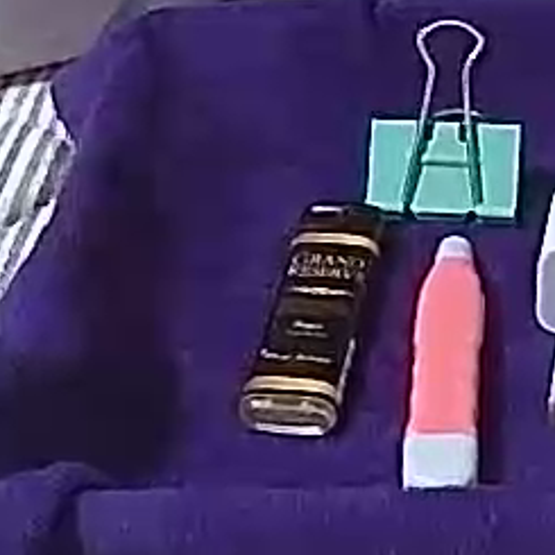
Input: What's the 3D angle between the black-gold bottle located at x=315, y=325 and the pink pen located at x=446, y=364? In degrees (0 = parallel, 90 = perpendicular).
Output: 4 degrees
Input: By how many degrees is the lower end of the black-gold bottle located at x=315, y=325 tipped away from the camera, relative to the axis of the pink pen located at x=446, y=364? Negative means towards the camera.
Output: 2
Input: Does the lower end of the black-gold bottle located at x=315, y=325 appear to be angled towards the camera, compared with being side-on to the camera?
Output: Yes
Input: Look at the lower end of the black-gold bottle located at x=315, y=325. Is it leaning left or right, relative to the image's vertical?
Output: Left
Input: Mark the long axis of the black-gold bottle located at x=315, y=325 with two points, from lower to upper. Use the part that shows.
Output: x=284, y=439 and x=347, y=211
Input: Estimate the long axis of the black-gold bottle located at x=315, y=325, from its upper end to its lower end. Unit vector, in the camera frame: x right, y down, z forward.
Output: (-0.20, 0.64, -0.75)
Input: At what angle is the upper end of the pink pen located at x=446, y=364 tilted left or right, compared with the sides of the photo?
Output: Right by 4 degrees
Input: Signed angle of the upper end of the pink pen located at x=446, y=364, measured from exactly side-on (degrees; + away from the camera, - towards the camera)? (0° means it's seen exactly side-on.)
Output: 49
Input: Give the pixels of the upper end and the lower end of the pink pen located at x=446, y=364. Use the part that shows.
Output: x=455, y=238 and x=437, y=489
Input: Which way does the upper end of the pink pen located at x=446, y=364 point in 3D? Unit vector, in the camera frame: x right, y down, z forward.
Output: (0.13, -0.62, 0.77)
